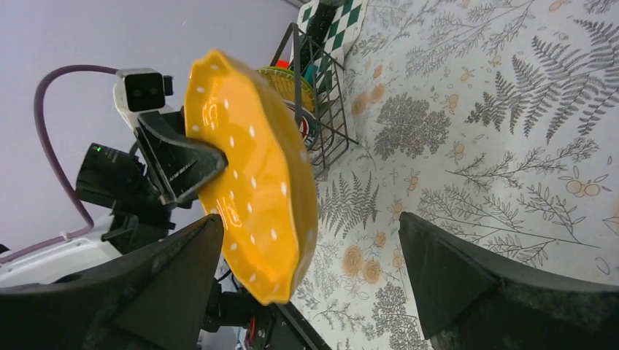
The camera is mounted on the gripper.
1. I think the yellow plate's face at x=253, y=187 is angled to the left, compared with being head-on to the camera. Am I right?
Yes
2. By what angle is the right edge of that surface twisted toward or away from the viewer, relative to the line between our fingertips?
Toward the viewer by 52°
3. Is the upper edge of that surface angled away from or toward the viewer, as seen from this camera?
Toward the viewer
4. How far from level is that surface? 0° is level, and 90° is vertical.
30°
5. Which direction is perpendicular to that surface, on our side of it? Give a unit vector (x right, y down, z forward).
x=-0.79, y=0.24, z=-0.56
